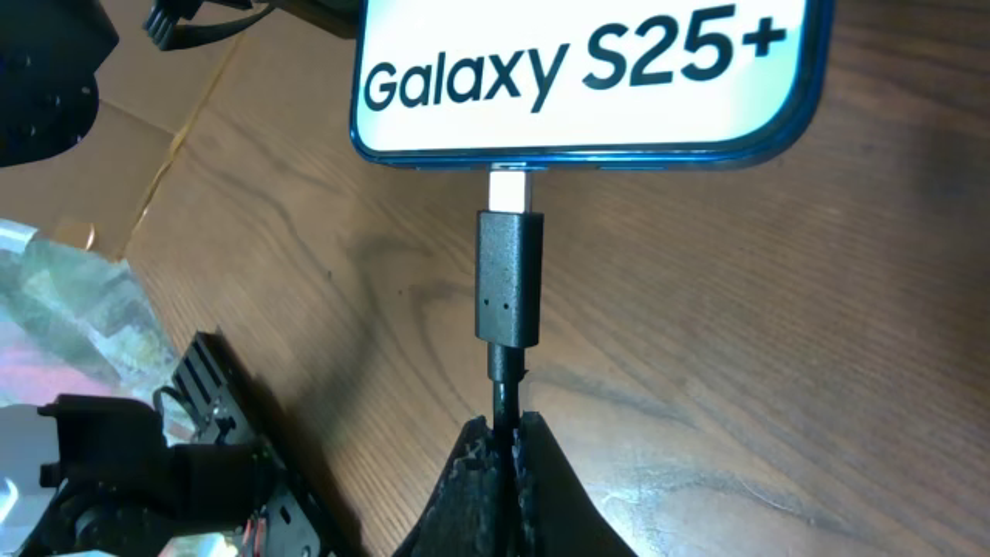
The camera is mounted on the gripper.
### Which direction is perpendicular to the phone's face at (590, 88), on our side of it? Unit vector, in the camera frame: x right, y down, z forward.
(-0.46, 0.00, -0.89)

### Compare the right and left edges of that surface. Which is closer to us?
Right.

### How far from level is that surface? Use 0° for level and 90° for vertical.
18°.

